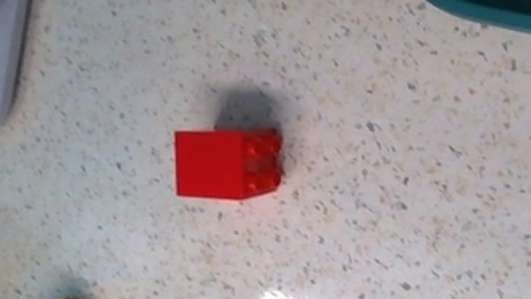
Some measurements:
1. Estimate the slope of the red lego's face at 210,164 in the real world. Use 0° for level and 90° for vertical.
1°.
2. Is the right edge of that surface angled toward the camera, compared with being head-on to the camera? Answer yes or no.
Yes.
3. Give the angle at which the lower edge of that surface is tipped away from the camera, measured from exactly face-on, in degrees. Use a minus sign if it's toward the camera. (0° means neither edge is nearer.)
6
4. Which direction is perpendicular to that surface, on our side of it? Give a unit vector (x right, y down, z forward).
[-0.52, 0.07, -0.85]
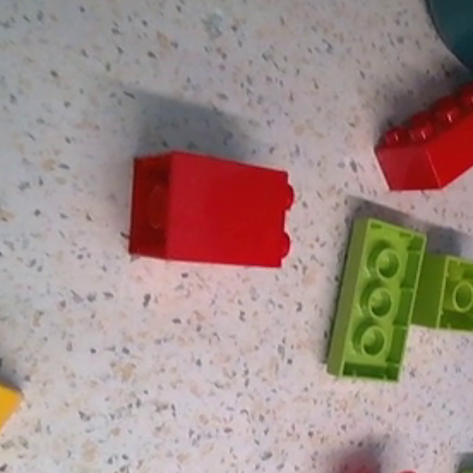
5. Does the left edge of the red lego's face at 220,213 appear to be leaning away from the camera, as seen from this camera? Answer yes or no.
No.
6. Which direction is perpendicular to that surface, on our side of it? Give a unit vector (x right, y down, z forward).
[0.44, 0.02, -0.90]
